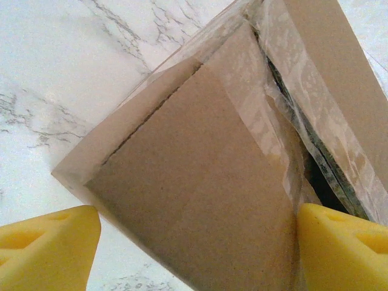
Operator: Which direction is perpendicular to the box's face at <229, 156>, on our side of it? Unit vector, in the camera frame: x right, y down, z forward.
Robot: x=0.44, y=-0.04, z=-0.90
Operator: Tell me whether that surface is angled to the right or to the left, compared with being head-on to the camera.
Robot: to the right
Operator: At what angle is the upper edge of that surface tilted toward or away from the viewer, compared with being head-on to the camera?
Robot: 0 degrees
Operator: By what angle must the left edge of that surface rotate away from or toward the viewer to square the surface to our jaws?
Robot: turn it away from the viewer by 27 degrees
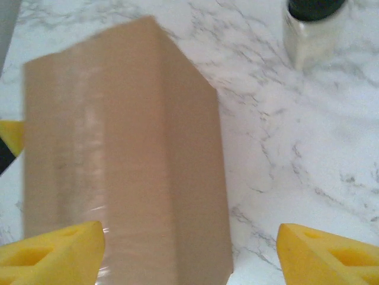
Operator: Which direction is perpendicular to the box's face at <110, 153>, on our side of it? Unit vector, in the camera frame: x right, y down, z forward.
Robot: x=-0.38, y=-0.09, z=-0.92
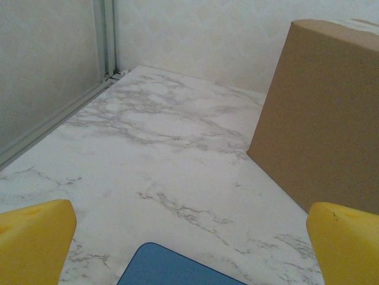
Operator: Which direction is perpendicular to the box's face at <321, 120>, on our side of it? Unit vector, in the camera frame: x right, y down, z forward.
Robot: x=-0.87, y=0.22, z=-0.44
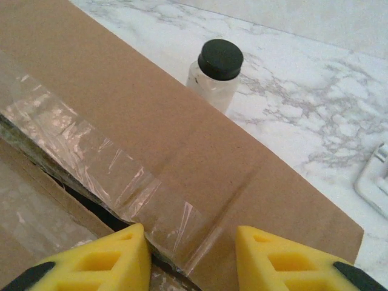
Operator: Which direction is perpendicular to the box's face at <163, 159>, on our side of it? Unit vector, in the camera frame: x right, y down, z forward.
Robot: x=0.23, y=-0.43, z=-0.87
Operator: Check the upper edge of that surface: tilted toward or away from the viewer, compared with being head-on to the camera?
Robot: away from the viewer
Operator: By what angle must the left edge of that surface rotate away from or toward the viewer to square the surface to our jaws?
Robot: turn it away from the viewer by 14 degrees
